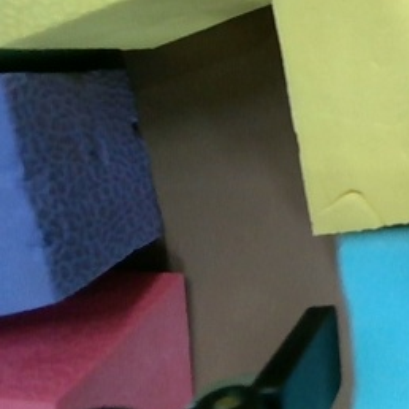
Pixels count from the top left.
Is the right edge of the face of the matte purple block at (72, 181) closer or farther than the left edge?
farther
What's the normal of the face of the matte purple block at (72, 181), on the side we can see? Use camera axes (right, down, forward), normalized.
[0.91, -0.14, -0.39]
